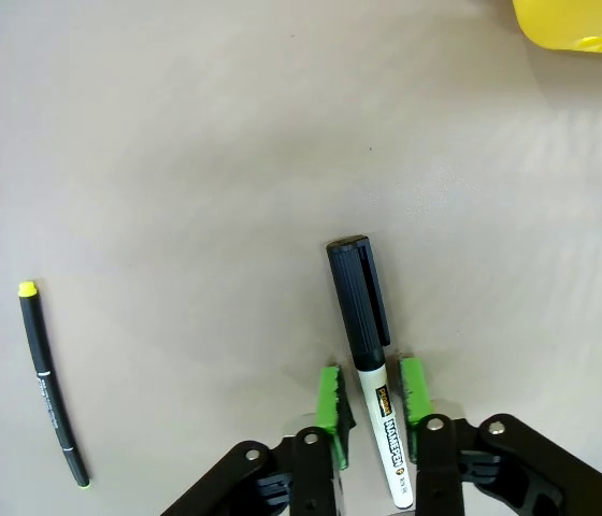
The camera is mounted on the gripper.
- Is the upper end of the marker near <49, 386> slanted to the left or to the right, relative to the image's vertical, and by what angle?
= 16 deg left
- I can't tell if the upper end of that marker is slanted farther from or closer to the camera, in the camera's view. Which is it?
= closer
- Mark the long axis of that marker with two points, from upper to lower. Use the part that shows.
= <27, 281> and <85, 487>
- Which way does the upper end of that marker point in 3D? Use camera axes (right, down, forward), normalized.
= (0.05, -0.97, -0.24)
